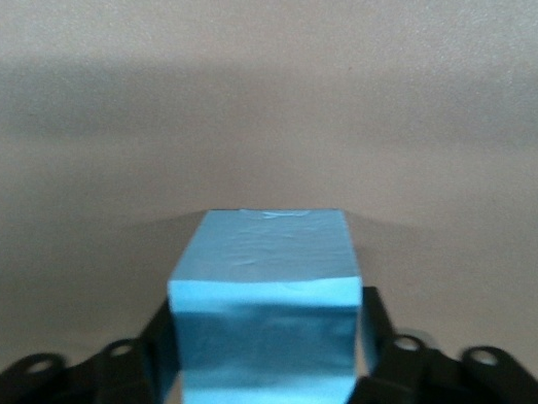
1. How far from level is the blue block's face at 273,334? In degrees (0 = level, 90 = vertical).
3°.
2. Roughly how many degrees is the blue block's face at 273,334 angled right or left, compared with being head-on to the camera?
2° left.
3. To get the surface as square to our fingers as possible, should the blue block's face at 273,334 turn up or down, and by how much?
Turn it 5° up.
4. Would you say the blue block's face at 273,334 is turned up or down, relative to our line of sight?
Down.
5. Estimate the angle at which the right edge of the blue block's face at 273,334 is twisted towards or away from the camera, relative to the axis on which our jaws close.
1° away from the camera.
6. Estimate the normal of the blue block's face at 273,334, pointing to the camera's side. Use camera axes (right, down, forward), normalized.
(-0.05, 0.30, -0.95)
